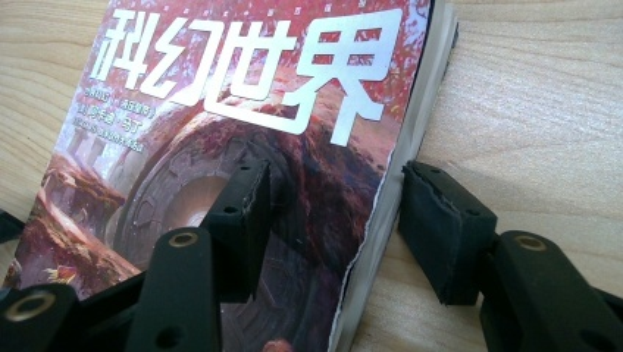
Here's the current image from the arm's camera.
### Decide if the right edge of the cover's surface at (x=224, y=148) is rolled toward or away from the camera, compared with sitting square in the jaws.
Toward

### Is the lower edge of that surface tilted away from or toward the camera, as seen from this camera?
Toward

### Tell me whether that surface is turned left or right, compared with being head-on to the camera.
Left

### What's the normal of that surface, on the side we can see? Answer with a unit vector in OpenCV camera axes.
(-0.42, -0.15, -0.90)

